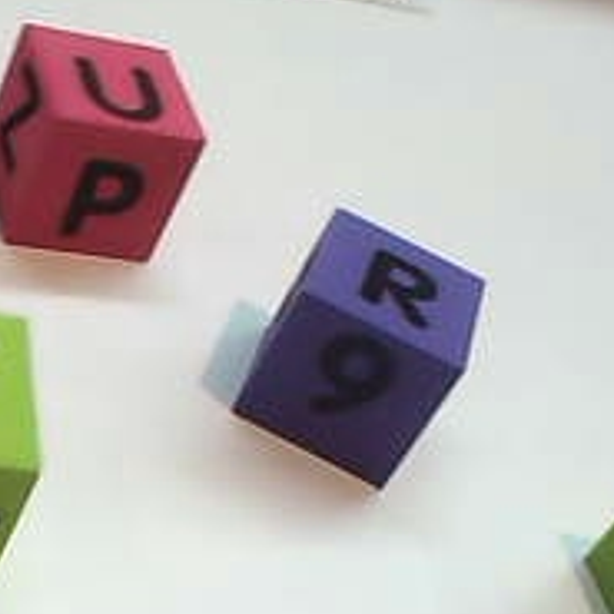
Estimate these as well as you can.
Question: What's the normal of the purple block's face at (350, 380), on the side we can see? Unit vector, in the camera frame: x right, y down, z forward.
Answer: (-0.20, 0.50, -0.84)

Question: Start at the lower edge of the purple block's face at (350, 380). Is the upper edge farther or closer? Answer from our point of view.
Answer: closer

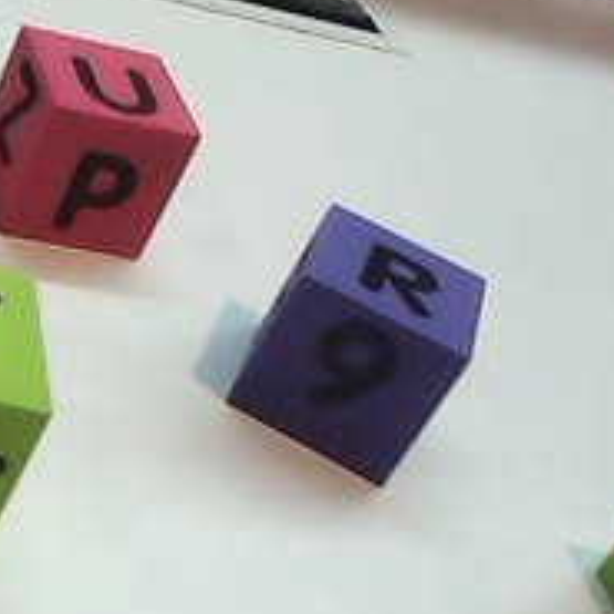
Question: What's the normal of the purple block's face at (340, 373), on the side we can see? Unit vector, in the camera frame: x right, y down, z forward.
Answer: (-0.17, 0.44, -0.88)

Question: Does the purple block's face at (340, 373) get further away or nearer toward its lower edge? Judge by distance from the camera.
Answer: further away

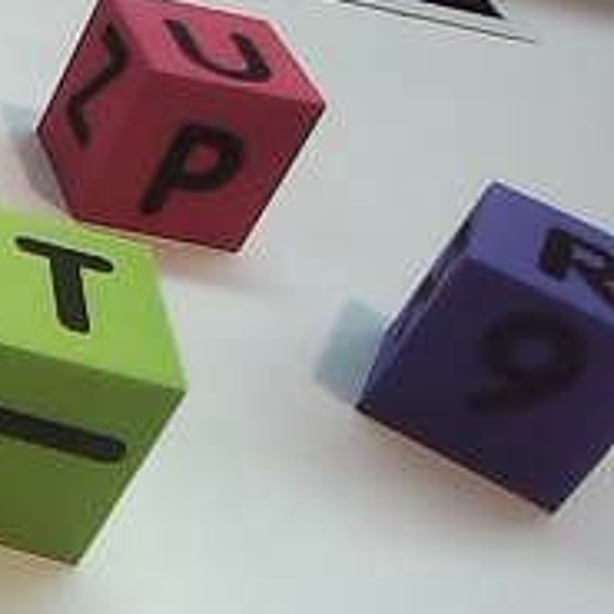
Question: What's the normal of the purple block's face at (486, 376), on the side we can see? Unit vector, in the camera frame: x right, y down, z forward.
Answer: (-0.19, 0.40, -0.90)

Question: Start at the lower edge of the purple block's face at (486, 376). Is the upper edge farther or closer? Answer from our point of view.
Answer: closer

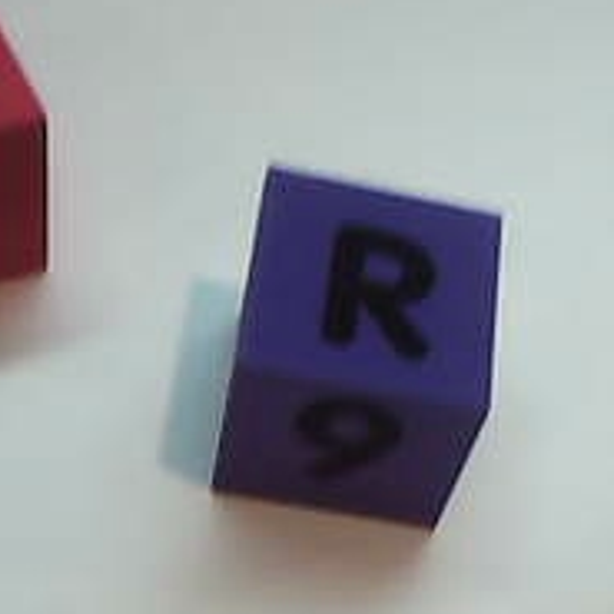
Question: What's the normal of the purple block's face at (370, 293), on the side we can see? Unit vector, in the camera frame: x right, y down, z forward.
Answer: (0.14, -0.58, -0.80)

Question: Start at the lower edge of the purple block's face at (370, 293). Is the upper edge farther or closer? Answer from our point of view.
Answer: farther

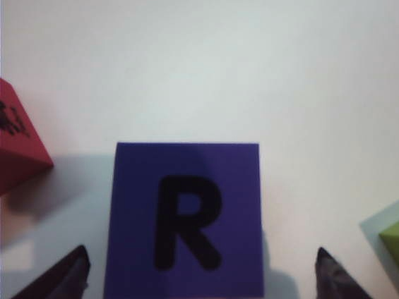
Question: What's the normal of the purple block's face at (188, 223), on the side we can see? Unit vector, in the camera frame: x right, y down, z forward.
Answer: (-0.05, -0.20, -0.98)

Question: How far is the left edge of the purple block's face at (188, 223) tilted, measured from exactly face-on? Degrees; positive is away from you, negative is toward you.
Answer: 5

